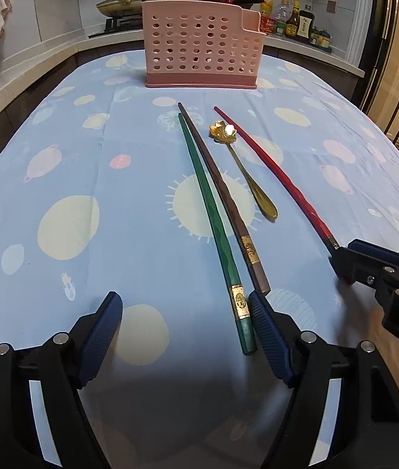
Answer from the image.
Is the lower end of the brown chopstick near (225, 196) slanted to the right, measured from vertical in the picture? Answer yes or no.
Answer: yes
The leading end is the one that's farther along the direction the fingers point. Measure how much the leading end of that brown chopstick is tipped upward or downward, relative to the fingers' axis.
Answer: 42° up
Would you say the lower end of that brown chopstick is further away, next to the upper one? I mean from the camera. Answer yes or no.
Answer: no
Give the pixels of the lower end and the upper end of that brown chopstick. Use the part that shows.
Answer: (264, 294) and (178, 102)
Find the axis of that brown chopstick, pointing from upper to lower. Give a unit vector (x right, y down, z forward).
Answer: [0.25, 0.83, -0.50]
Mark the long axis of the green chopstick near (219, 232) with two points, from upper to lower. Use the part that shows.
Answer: (179, 113) and (251, 354)
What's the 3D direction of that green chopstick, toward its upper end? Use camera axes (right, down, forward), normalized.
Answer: [-0.21, -0.84, 0.50]
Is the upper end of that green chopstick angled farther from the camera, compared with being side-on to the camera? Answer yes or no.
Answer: yes
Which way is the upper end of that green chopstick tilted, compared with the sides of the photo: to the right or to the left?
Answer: left
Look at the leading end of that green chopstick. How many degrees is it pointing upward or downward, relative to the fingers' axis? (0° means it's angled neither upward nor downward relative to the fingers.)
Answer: 43° up
